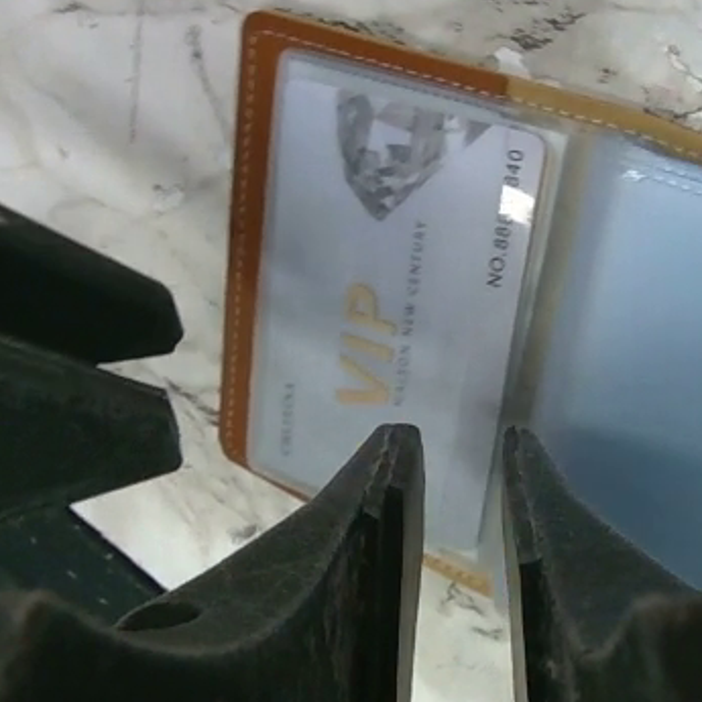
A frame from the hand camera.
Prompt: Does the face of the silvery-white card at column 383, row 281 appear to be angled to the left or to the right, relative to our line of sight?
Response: Left.

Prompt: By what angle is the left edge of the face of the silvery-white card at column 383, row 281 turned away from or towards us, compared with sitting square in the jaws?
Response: Away by 27°.

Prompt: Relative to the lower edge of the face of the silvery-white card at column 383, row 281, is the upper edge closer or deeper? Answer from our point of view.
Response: Closer.

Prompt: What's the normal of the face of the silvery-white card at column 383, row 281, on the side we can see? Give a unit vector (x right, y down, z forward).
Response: (-0.59, 0.28, -0.76)

